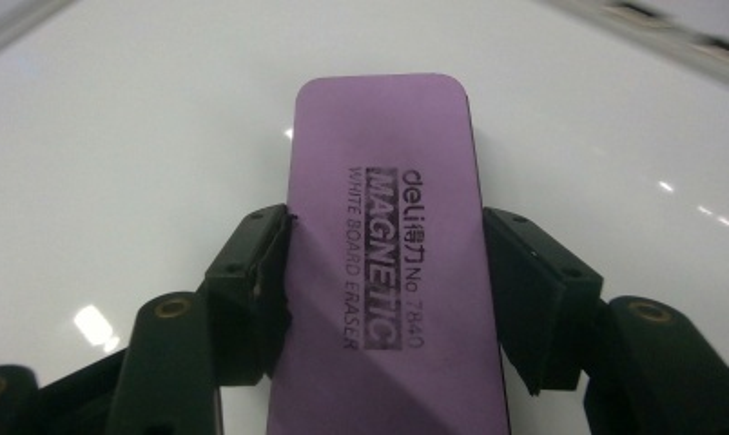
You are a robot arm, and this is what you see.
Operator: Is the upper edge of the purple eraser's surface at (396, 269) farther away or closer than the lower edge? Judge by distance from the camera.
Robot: Farther away
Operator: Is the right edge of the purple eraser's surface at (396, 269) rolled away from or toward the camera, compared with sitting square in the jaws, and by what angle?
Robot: 4° toward the camera
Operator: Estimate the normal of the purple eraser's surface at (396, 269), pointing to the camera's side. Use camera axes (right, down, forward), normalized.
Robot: x=-0.02, y=-0.36, z=-0.93
